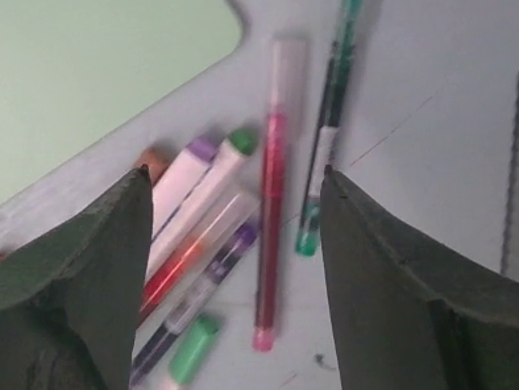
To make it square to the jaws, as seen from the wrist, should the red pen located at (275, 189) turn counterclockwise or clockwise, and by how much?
Turn it counterclockwise by 5°.
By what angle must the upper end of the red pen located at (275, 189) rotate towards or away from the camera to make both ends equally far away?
Turn it away from the camera by 21°.
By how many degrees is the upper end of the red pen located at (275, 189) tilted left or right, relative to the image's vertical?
Right by 5°.
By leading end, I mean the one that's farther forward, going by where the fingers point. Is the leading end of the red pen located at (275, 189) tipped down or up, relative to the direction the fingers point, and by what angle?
Up by 51°.
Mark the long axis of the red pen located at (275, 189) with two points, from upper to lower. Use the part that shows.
(288, 37) and (260, 351)
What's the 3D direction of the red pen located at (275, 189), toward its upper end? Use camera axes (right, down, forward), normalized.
x=0.08, y=-0.94, z=-0.34
